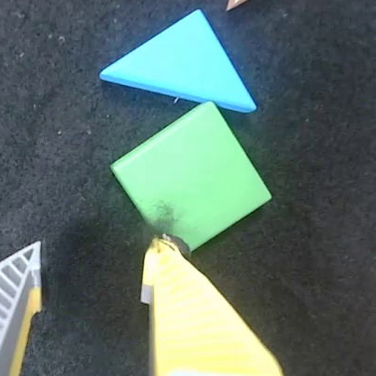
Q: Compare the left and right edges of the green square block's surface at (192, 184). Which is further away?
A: Right
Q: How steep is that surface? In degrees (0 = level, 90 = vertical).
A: 1 deg
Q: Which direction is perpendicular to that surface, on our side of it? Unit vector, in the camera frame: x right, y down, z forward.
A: [0.27, 0.08, -0.96]
